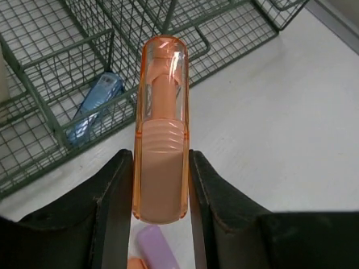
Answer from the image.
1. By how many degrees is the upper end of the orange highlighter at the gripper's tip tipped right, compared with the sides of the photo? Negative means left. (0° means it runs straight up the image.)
0
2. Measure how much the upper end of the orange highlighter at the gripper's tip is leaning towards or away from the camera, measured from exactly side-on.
4° away from the camera
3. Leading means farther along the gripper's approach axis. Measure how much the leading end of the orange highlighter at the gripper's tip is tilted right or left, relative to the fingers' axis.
1° right
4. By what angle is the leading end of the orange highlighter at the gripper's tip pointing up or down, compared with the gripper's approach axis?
34° up
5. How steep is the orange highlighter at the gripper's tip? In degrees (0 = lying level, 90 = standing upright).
15°
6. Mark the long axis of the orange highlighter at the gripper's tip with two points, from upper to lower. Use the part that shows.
(161, 35) and (160, 223)
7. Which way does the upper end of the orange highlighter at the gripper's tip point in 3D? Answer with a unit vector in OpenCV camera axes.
[0.00, -1.00, 0.05]
